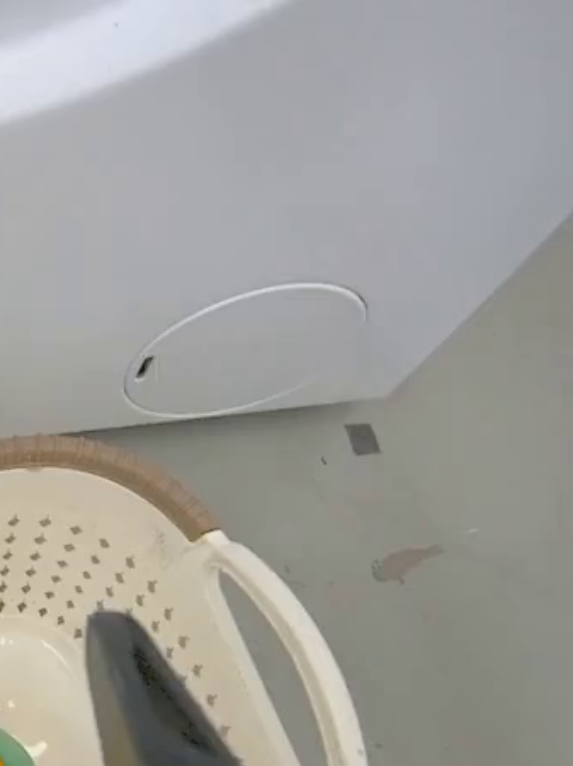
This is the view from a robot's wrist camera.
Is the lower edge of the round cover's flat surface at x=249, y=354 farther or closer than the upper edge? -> farther
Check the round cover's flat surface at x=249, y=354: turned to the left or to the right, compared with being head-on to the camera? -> to the right
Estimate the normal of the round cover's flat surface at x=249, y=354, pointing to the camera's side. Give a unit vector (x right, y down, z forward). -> (0.28, 0.86, -0.43)
